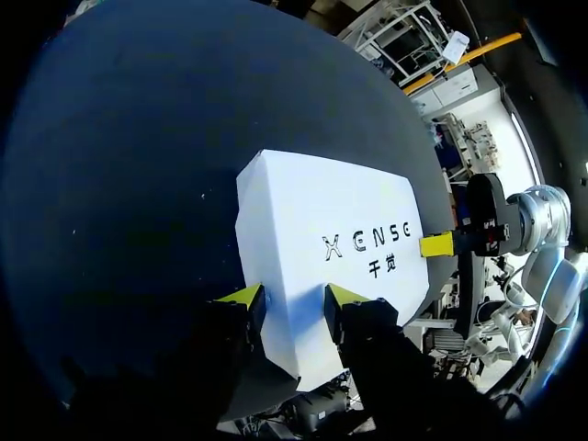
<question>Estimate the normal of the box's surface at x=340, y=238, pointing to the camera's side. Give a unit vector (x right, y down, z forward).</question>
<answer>(0.55, -0.18, -0.82)</answer>
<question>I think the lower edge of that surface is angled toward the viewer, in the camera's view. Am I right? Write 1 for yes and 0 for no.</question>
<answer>1</answer>
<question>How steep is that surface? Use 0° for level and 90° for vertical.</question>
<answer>2°</answer>
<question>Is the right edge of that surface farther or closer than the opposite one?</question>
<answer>Farther</answer>
